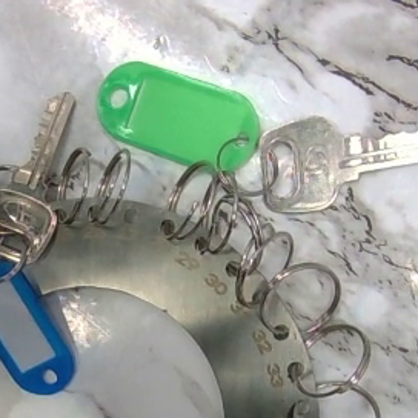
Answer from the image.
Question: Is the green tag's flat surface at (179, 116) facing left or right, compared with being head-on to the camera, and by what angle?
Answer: Left by 10°

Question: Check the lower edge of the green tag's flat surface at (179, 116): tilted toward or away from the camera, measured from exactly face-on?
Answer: Toward

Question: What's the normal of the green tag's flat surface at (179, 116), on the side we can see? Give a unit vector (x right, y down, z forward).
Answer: x=-0.12, y=-0.07, z=-0.99

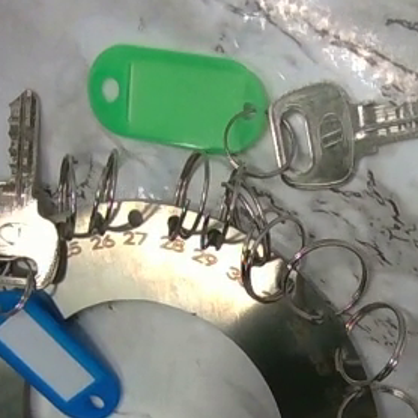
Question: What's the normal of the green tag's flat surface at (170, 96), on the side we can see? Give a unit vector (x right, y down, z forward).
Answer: x=-0.37, y=0.04, z=-0.93

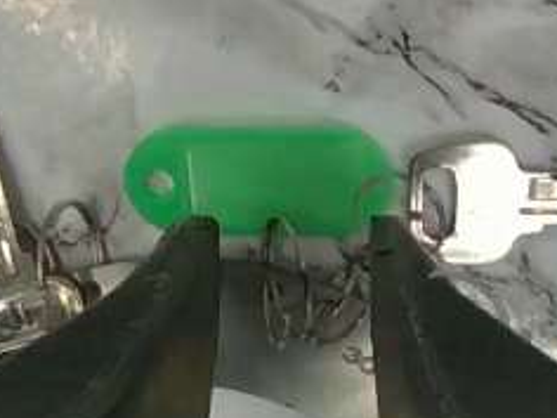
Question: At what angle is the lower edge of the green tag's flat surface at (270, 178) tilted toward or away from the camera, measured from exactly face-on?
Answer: Away by 22°

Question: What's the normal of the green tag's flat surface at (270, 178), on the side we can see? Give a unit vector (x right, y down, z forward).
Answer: x=-0.10, y=0.41, z=-0.91

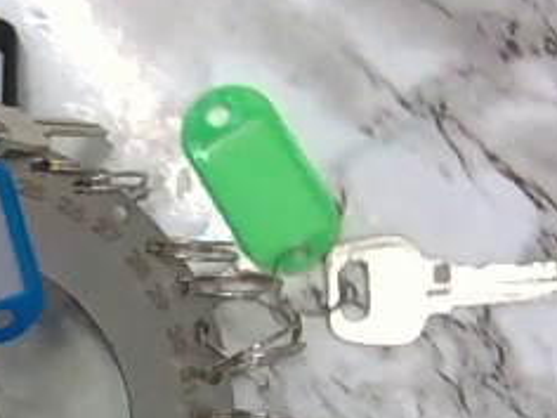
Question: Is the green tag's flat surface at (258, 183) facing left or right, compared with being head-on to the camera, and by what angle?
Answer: Right by 1°

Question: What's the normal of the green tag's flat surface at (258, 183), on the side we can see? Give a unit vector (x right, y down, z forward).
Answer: x=0.03, y=-0.19, z=-0.98

